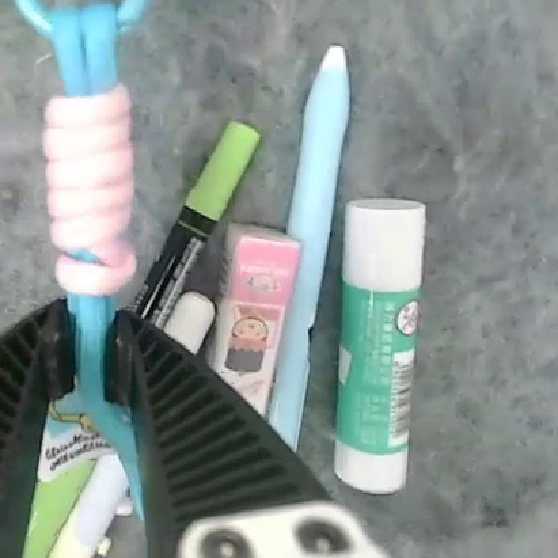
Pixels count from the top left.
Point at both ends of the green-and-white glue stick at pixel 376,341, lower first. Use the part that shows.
368,493 and 384,199
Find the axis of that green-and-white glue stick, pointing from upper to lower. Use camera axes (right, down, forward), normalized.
(-0.03, 0.96, 0.26)
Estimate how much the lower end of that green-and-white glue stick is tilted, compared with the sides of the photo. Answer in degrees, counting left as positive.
3
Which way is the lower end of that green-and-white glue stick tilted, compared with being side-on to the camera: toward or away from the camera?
away
